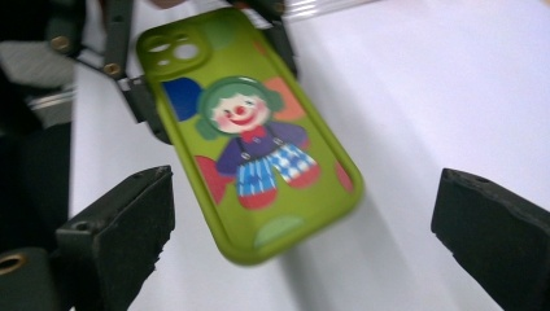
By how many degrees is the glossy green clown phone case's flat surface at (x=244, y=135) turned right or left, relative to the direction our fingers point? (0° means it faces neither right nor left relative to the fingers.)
Right by 3 degrees
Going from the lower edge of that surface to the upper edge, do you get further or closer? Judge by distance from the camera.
Further
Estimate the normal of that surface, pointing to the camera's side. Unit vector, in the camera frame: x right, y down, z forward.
(0.04, -0.41, -0.91)
